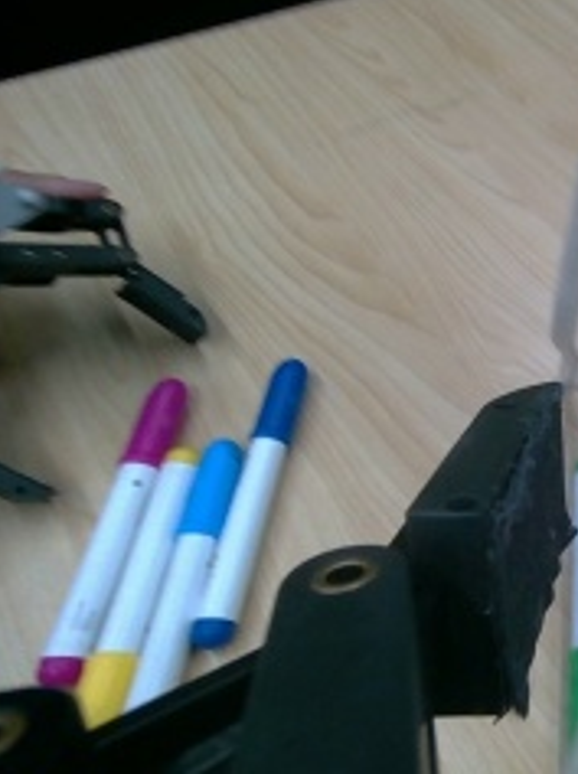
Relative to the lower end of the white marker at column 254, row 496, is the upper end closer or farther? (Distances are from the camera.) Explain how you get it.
Ends: upper column 293, row 359; lower column 210, row 648
Axis, lower to upper (right, down, forward): [0.21, -0.85, 0.49]
Result: farther
